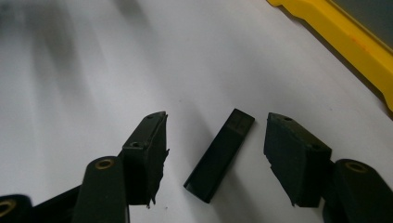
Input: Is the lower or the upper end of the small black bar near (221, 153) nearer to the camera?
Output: the lower end
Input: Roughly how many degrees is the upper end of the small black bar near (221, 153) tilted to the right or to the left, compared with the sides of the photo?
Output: 31 deg to the right
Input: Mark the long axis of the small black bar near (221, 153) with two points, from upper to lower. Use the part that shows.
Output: (245, 113) and (196, 195)
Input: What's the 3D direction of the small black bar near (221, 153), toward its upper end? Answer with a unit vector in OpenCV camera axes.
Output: (0.54, -0.79, 0.28)
